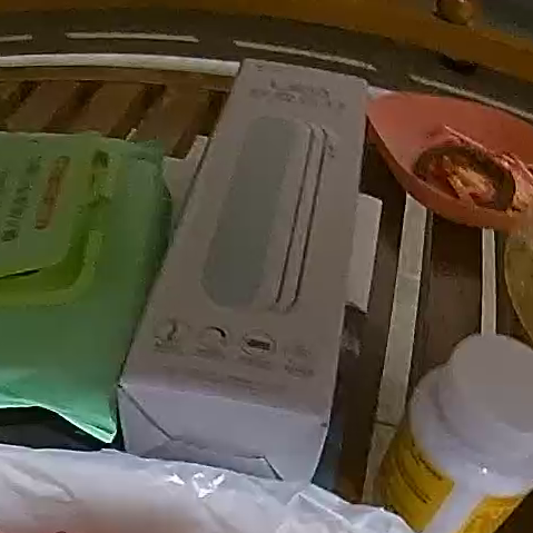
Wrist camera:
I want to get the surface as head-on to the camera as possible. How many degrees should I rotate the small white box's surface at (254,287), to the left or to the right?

Turn it to the left by 8°.

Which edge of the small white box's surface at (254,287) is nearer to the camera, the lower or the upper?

The lower edge.

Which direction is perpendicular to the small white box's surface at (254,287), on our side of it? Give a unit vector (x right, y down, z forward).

(0.11, -0.73, -0.68)

